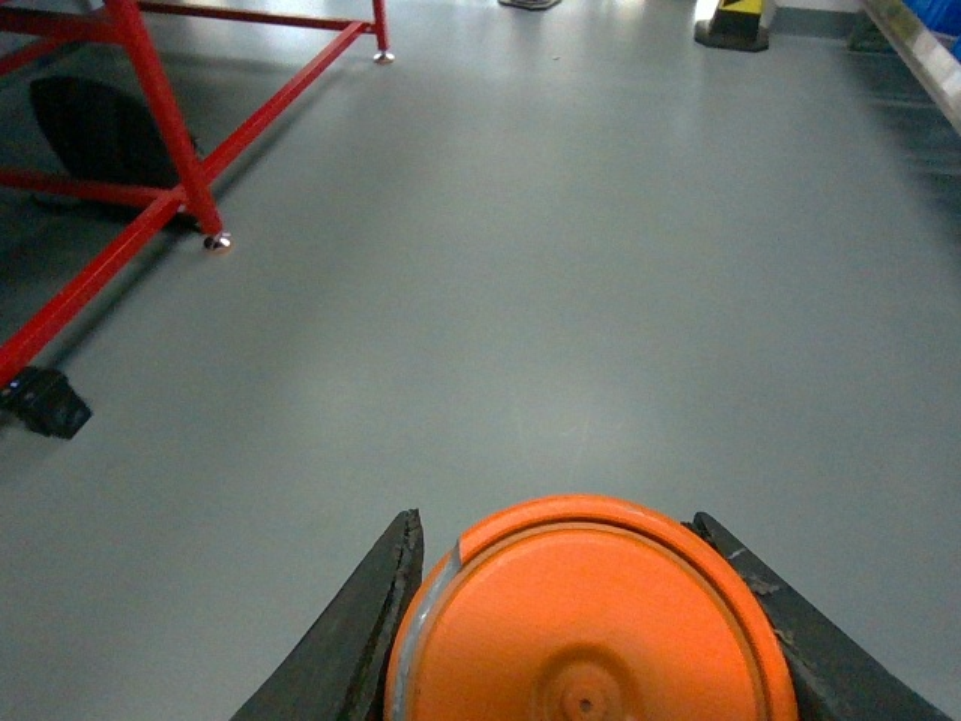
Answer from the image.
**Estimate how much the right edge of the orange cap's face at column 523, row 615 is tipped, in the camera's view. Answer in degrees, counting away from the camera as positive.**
-4

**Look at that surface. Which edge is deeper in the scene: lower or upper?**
upper

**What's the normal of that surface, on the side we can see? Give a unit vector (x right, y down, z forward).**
(-0.13, -0.56, -0.82)

